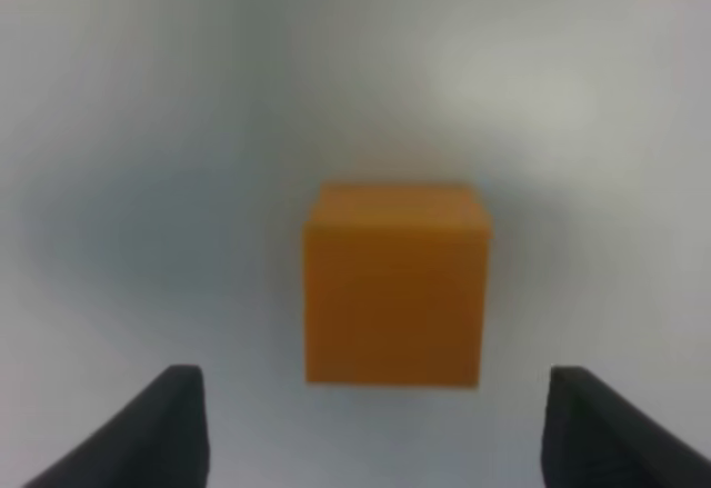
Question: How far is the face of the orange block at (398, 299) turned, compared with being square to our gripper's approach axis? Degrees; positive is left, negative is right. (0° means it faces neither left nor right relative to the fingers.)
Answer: 3

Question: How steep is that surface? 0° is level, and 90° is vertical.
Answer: 1°

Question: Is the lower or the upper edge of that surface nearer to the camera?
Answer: upper

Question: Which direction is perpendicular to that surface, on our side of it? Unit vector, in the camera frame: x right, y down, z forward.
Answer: x=-0.05, y=0.34, z=-0.94

